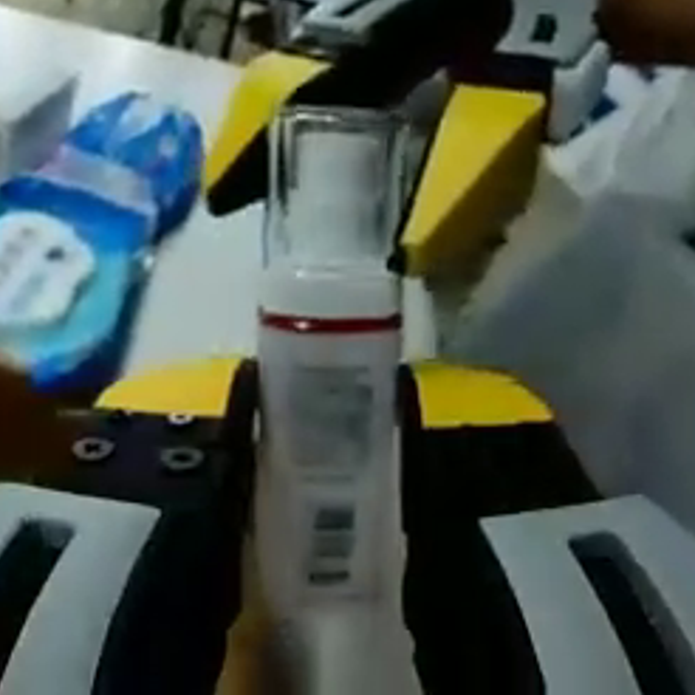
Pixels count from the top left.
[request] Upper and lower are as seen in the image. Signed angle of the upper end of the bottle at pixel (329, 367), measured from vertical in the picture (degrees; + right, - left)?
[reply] -1
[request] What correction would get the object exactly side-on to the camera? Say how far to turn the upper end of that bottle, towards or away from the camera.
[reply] turn it 4 degrees away from the camera
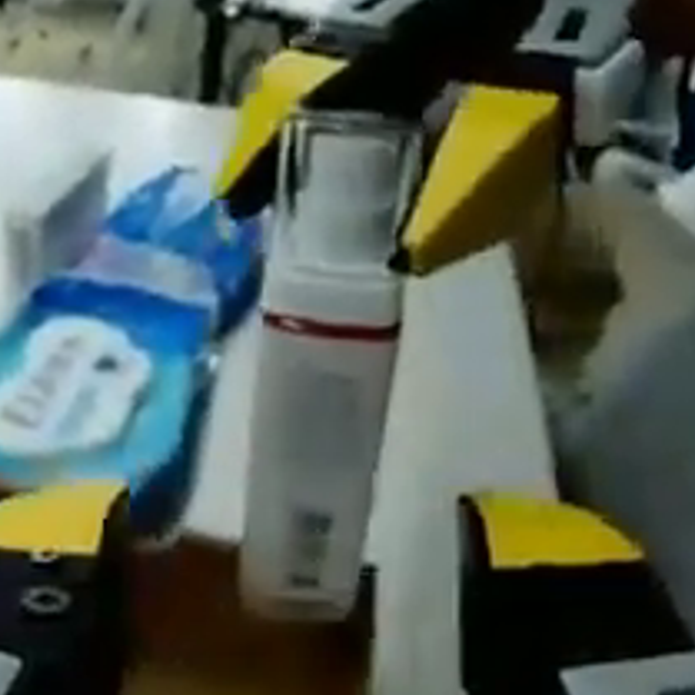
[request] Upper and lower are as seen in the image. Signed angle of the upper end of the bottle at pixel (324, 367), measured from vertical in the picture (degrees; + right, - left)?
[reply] 7
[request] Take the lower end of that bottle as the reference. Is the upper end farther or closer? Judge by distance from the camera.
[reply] closer
